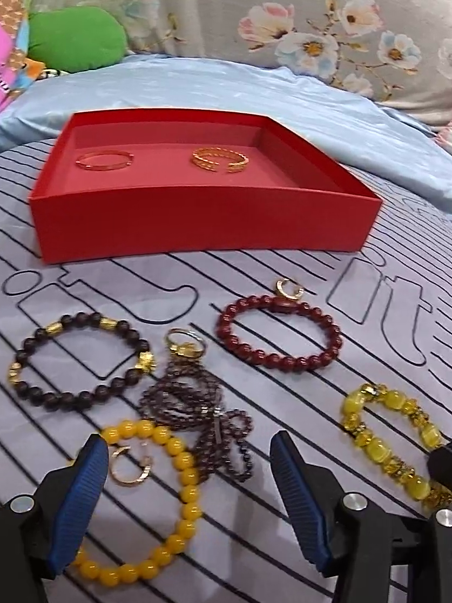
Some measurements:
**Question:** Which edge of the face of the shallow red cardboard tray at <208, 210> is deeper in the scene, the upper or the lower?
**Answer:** Lower.

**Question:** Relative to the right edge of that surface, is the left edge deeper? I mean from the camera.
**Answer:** No.

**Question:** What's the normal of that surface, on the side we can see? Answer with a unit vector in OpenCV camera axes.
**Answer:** x=0.25, y=0.73, z=-0.63

